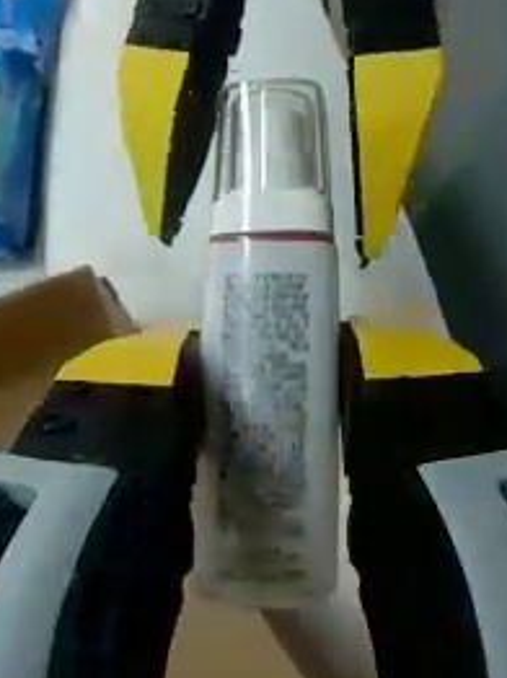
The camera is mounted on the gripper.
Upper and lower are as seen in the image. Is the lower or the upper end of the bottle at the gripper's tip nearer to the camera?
lower

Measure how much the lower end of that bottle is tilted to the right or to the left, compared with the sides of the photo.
0°

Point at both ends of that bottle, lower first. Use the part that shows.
x=272, y=607 and x=273, y=81

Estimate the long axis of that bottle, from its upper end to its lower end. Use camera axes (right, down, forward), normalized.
[-0.01, 0.99, -0.16]

